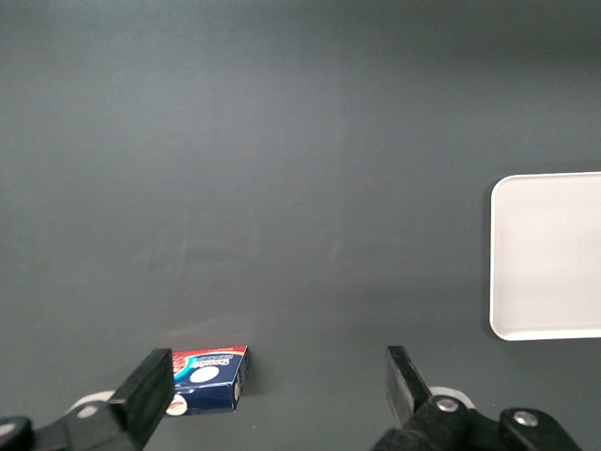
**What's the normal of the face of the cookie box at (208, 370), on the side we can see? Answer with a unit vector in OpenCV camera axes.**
(-0.11, -0.99, -0.10)

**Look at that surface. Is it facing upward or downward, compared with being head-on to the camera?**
Up.

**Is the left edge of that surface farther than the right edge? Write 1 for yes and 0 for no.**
1

